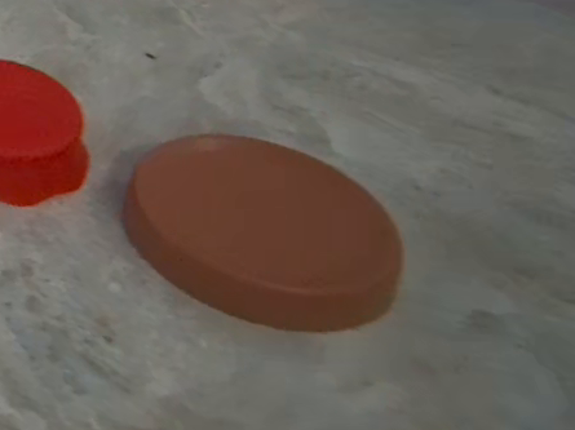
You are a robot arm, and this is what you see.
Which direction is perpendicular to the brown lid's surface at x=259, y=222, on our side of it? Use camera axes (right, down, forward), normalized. x=0.20, y=-0.62, z=-0.75
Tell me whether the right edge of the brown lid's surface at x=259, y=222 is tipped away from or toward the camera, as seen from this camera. Away from the camera
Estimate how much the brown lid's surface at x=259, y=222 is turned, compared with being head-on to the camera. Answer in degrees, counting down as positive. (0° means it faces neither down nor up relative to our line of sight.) -39
